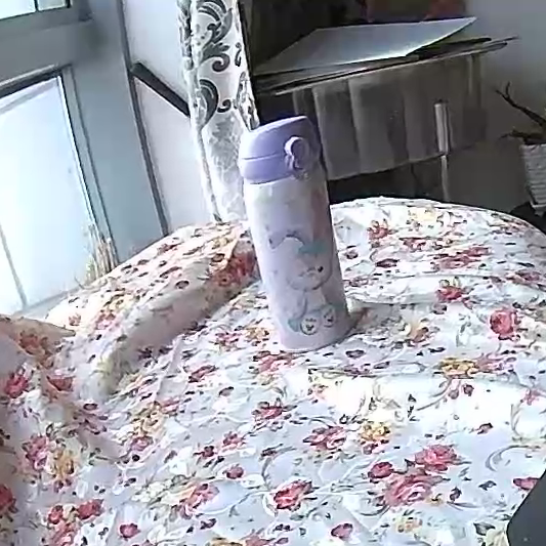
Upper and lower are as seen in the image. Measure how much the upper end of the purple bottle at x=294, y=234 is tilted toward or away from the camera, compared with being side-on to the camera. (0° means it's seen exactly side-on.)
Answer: 15 degrees toward
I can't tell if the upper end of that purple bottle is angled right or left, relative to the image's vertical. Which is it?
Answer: Left
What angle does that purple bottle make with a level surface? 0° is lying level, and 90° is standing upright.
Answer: 88 degrees
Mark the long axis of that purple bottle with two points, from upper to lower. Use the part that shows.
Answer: x=276, y=121 and x=317, y=348
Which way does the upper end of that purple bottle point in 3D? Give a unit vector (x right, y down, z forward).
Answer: [-0.25, -0.92, -0.30]
